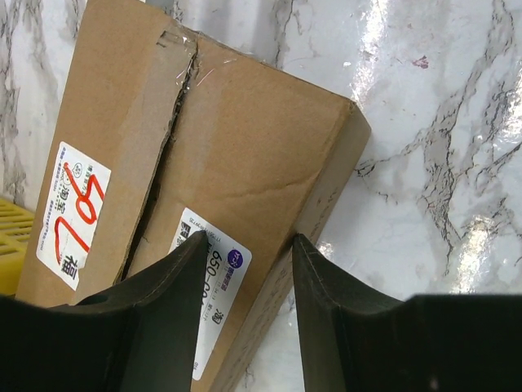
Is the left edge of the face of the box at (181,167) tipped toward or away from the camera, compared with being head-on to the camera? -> Away.
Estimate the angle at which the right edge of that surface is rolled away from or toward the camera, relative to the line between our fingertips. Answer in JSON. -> {"direction": "toward", "degrees": 20}
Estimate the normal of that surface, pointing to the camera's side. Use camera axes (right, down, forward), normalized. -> (-0.35, 0.09, -0.93)
